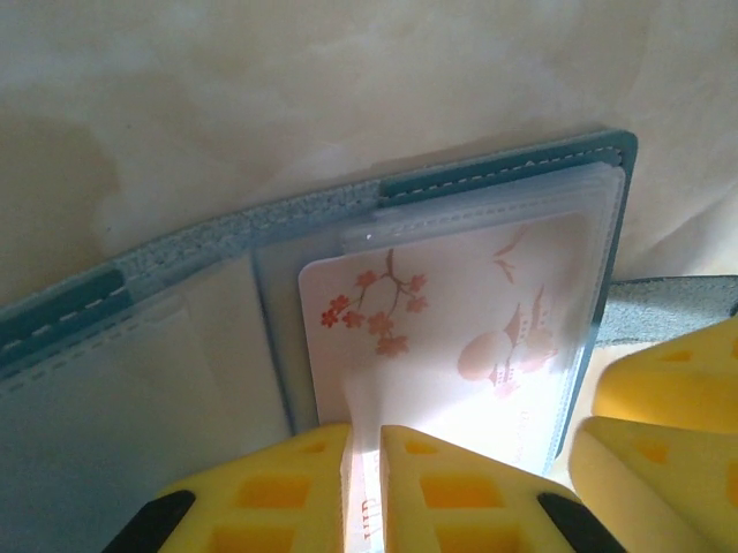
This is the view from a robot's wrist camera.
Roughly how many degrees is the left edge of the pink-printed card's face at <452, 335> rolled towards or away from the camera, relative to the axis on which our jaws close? towards the camera by 22 degrees
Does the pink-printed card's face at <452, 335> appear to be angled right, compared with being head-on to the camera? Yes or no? yes
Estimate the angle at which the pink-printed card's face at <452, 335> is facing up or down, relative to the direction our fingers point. down by 1 degree
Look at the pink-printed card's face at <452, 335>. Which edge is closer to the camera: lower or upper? the upper edge
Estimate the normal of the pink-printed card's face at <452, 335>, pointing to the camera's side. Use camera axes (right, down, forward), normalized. (0.39, 0.41, -0.82)
